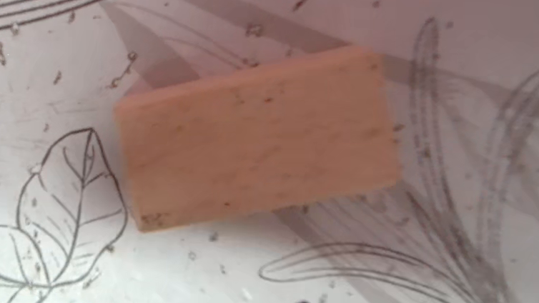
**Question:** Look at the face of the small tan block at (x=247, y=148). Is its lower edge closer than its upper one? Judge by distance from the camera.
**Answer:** No.

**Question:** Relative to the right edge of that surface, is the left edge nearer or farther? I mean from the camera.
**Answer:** Nearer.

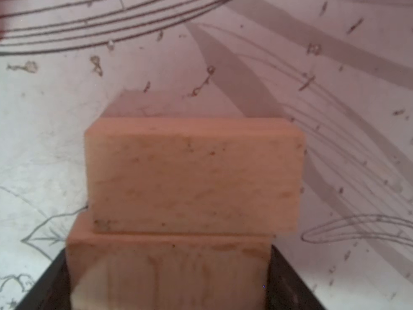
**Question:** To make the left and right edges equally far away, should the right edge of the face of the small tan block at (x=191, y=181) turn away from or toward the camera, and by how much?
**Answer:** Turn it toward the camera by 3 degrees.

